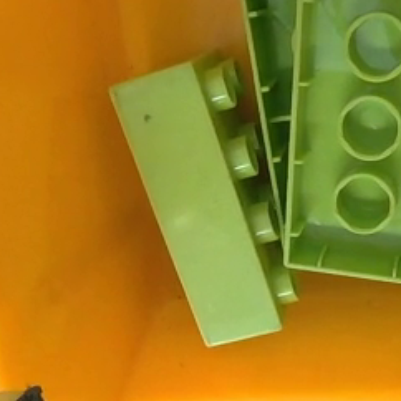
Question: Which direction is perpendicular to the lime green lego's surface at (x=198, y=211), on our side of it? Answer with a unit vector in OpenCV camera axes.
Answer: (-0.21, 0.32, -0.92)

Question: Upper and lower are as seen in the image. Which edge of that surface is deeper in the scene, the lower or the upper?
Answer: The lower edge

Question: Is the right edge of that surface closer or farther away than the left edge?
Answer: Closer

